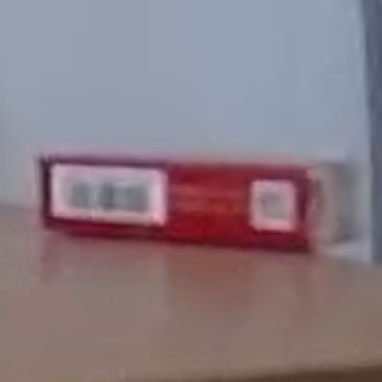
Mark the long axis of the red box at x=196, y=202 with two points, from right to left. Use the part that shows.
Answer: x=353, y=213 and x=38, y=194
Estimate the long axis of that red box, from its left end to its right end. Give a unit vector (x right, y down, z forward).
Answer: x=0.93, y=0.02, z=-0.37
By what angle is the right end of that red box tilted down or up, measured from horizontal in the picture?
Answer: down by 4 deg
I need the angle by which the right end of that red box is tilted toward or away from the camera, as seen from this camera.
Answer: toward the camera by 22 deg
